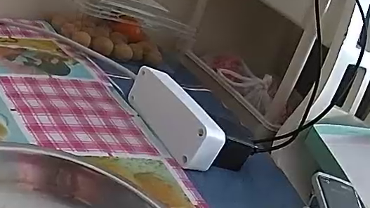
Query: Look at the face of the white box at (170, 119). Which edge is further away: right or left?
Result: Left
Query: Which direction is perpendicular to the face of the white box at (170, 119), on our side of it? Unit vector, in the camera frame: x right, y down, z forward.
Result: x=-0.67, y=-0.19, z=-0.72
